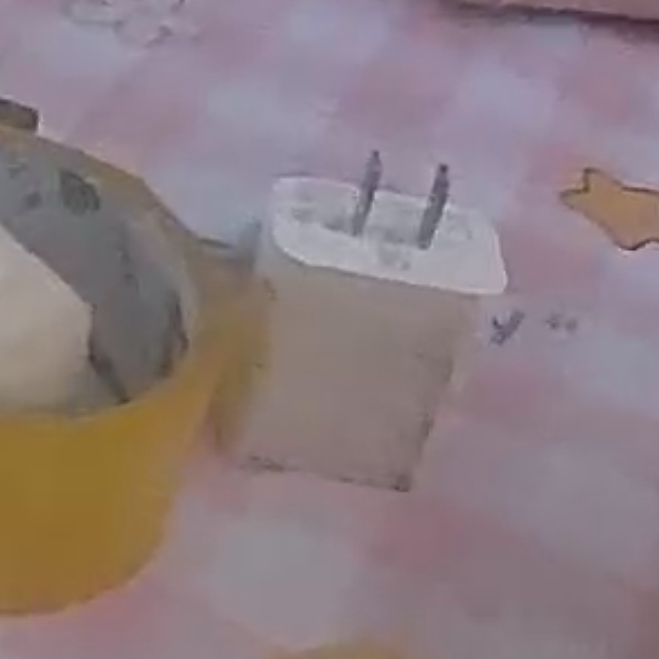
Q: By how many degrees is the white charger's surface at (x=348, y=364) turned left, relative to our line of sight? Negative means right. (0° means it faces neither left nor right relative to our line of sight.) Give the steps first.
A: Normal (right, down, forward): [0.02, 0.62, -0.79]
Result: -2
